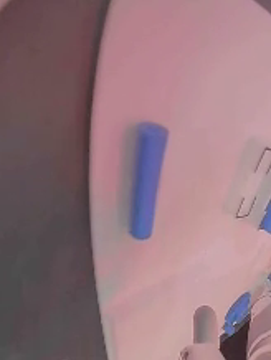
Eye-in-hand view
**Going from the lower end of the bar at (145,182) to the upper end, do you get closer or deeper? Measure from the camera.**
closer

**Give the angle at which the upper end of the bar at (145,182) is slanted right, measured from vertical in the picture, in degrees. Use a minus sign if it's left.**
6

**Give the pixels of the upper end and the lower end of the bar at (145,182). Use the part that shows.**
(153,122) and (141,240)

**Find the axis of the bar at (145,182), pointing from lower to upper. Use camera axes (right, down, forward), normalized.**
[0.06, -0.91, -0.41]

